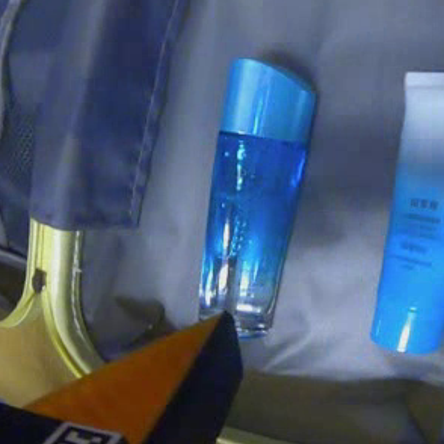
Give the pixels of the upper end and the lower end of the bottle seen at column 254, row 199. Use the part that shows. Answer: column 280, row 63 and column 232, row 336
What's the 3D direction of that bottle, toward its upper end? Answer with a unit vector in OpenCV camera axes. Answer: (0.14, -0.96, -0.25)
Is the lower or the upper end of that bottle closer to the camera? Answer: upper
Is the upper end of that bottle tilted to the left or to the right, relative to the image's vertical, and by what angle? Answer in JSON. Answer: {"direction": "right", "degrees": 10}
